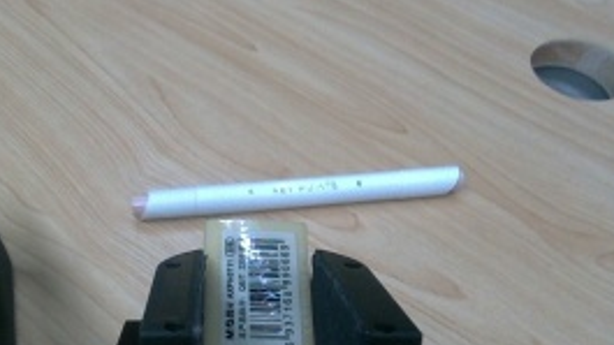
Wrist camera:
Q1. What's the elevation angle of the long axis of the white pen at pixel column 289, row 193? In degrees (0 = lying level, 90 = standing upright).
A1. 0°

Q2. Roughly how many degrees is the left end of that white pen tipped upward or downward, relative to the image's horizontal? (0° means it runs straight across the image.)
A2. 5° down

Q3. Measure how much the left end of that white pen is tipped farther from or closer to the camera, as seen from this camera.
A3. 12° closer

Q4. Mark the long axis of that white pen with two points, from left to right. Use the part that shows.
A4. column 133, row 207 and column 462, row 179

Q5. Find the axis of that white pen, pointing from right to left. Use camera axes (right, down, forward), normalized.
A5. [-0.97, 0.07, -0.22]

